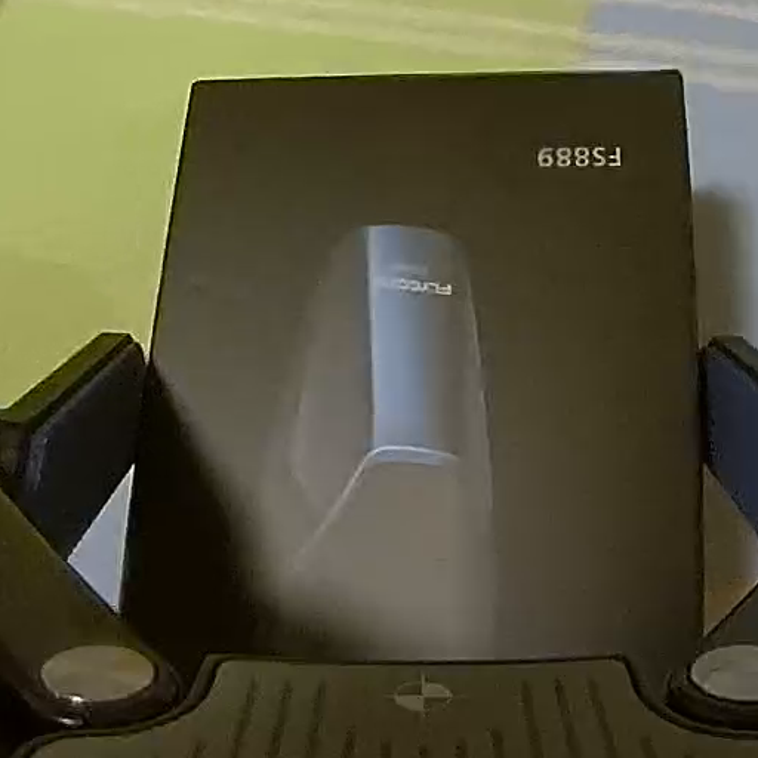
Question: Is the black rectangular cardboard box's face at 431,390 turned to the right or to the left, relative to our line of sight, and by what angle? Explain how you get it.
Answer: Normal (right, down, forward): x=-0.13, y=-0.24, z=-0.96
Result: to the left by 5°

